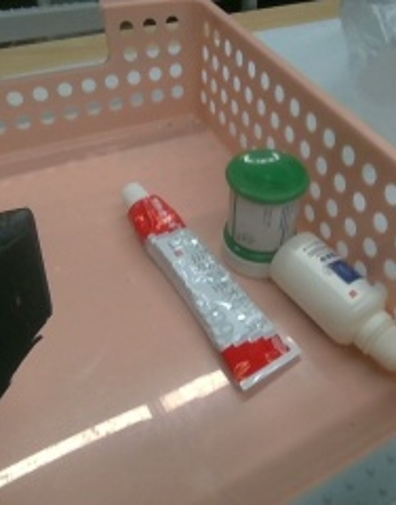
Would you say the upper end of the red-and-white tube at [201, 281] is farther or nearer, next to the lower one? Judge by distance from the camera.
Farther.
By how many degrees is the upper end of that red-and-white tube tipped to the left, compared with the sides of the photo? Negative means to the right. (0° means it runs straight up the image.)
37
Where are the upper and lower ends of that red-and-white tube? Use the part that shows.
[128, 185] and [274, 376]
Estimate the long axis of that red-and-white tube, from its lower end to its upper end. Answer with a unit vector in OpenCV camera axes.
x=-0.54, y=-0.69, z=0.48
